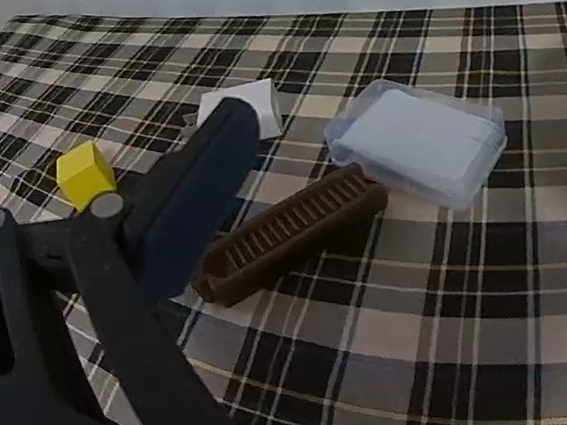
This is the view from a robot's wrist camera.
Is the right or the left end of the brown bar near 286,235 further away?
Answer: the right end
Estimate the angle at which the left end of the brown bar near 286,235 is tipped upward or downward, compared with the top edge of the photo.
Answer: downward by 33 degrees
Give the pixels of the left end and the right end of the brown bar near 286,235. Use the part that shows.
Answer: 196,291 and 374,174
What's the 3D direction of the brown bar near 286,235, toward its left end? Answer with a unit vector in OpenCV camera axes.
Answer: x=-0.81, y=0.56, z=-0.16
